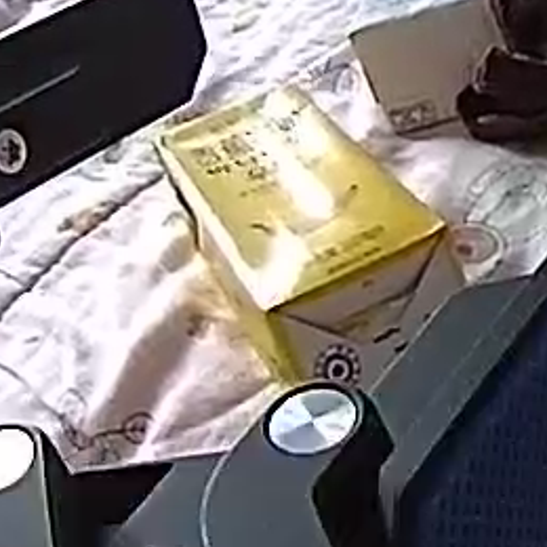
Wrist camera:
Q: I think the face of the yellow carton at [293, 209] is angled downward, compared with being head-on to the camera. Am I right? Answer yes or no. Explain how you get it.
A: Normal (right, down, forward): [-0.37, -0.82, -0.43]
Result: No.
